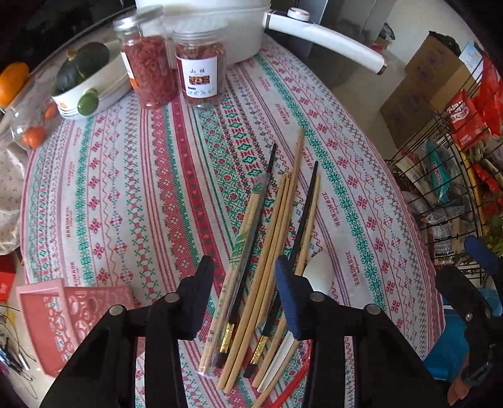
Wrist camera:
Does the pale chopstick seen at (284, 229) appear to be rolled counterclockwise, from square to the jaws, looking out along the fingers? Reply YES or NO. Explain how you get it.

Ends: upper (302, 127); lower (258, 328)
Axis, lower to upper (right, down, forward): x=0.25, y=-0.90, z=0.35
Fingers: x=-0.04, y=-0.23, z=0.97
Result: NO

